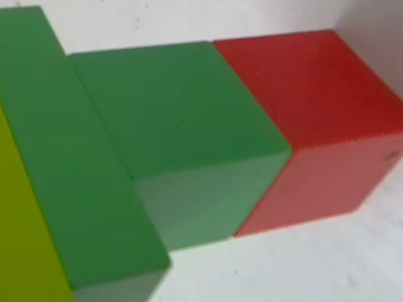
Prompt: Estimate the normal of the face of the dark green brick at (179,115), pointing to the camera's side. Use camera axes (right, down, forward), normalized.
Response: (0.37, -0.63, -0.68)

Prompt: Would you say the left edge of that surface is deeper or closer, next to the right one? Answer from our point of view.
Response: closer

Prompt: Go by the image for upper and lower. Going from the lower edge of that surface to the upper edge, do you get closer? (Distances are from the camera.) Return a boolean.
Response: false

